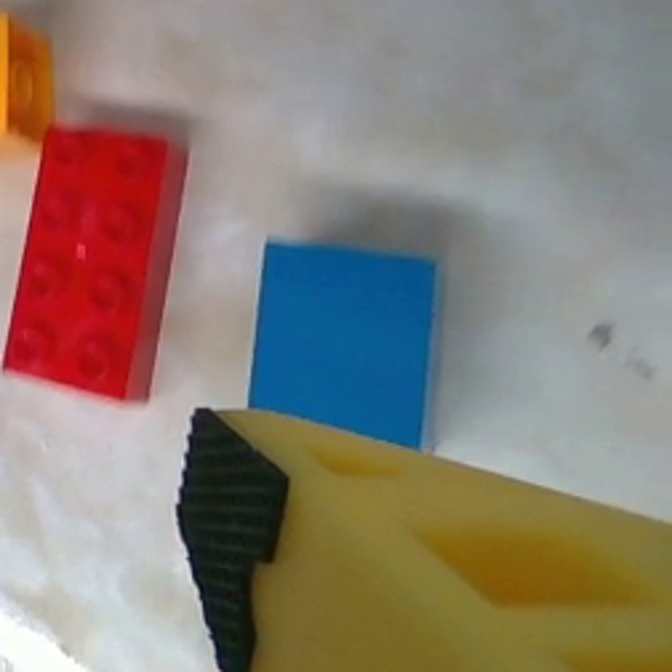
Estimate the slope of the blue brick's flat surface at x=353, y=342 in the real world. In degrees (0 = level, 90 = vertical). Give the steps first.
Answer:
Normal (right, down, forward): x=-0.14, y=-0.04, z=-0.99
Up: x=-0.15, y=-0.04, z=-0.99
Result: 0°
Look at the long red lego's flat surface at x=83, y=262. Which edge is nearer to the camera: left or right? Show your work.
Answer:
Normal (right, down, forward): x=-0.10, y=-0.03, z=-0.99
Result: right
